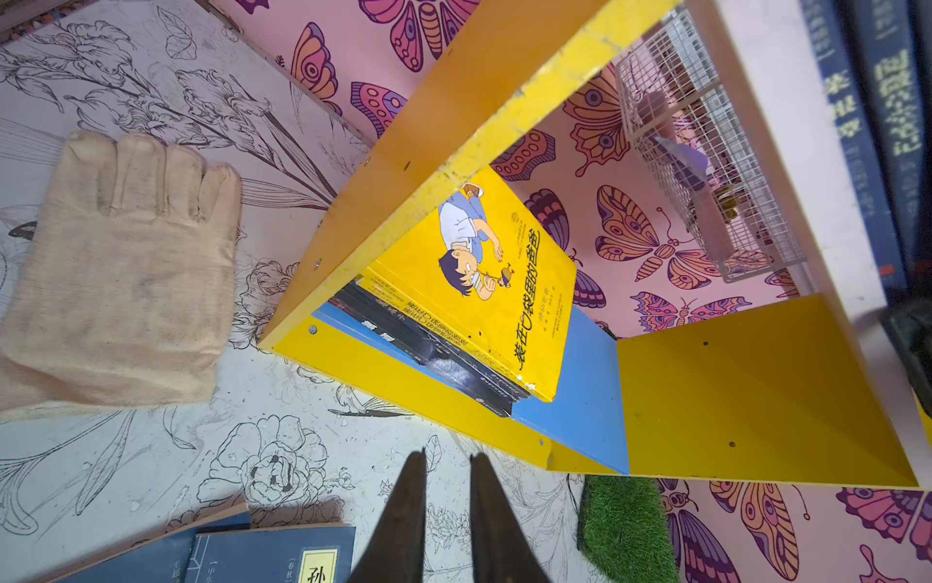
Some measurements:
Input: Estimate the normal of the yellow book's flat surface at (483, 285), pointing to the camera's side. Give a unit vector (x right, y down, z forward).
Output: x=0.66, y=-0.16, z=-0.73
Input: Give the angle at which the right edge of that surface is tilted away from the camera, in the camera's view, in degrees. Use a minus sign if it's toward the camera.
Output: 45
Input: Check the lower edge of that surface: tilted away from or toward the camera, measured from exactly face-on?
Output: Toward.
